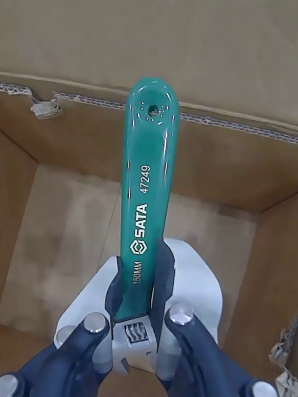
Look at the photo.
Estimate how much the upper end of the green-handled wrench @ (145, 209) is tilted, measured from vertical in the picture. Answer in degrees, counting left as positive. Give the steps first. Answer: Ends: upper (158, 78); lower (133, 322)
Result: -6
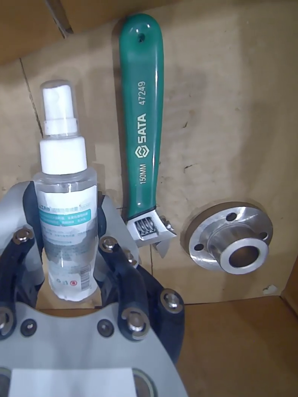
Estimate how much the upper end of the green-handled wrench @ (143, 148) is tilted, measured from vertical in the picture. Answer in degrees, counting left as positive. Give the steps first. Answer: Ends: upper (134, 15); lower (147, 255)
Result: 3
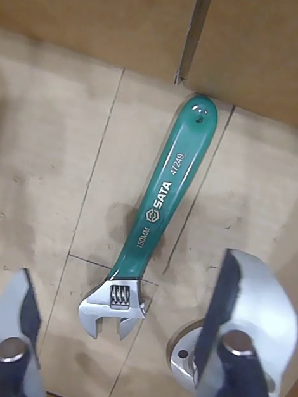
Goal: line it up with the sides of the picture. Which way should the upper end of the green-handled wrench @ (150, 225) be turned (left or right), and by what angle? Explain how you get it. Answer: Ends: upper (206, 97); lower (98, 340)
Result: turn it left by 24°
